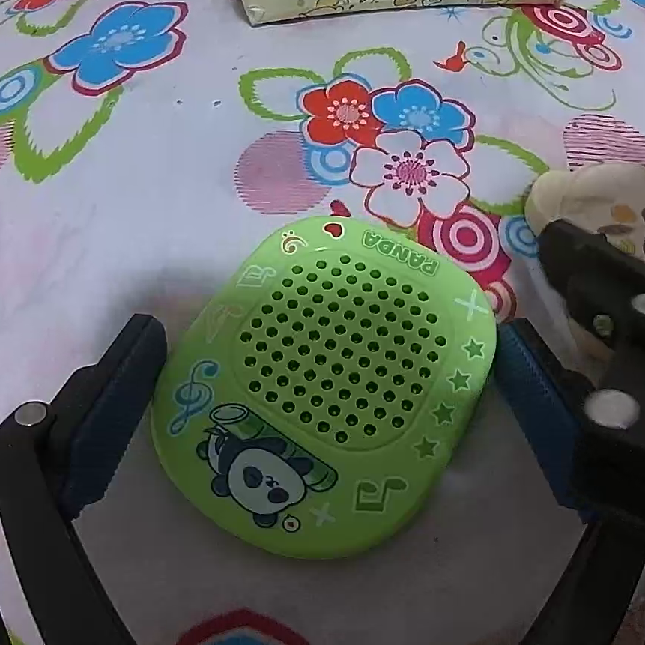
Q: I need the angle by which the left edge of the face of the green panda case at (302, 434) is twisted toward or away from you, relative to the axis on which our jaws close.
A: away by 2 degrees
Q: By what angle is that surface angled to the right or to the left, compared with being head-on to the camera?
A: left by 4 degrees
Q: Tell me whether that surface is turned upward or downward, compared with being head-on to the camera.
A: up
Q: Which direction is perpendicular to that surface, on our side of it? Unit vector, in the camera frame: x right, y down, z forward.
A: x=-0.02, y=-0.43, z=-0.90
